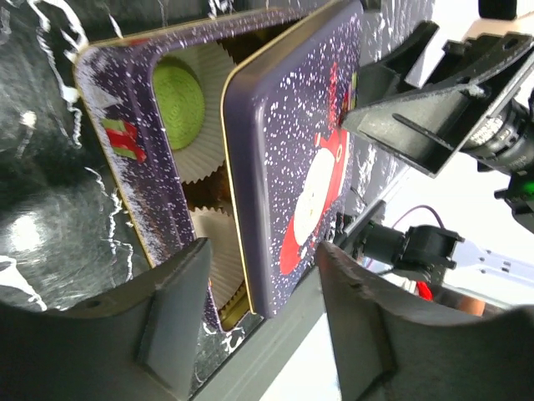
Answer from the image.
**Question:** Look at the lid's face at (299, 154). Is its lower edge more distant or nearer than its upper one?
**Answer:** more distant

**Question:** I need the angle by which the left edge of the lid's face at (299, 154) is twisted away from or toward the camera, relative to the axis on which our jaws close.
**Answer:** 61 degrees toward the camera

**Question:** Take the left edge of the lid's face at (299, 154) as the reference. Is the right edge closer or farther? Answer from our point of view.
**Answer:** farther

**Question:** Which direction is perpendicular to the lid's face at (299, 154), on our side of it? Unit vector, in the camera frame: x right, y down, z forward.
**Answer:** [0.87, 0.24, -0.43]

